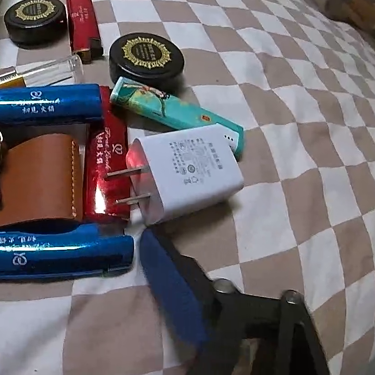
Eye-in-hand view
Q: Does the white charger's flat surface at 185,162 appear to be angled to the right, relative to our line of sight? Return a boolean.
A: true
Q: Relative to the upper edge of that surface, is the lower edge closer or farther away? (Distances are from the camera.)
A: closer
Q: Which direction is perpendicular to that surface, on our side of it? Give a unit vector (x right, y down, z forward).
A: (0.33, -0.45, -0.83)
